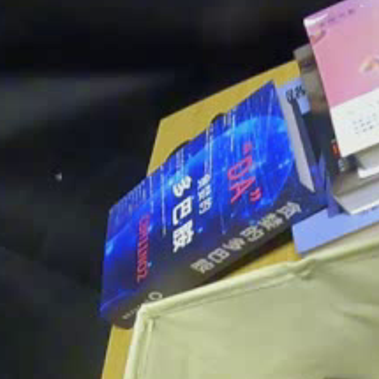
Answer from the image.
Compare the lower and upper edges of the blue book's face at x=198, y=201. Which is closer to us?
Lower
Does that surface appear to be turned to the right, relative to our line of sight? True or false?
False
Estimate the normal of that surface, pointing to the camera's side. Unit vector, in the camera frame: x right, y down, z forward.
(-0.73, -0.47, -0.49)
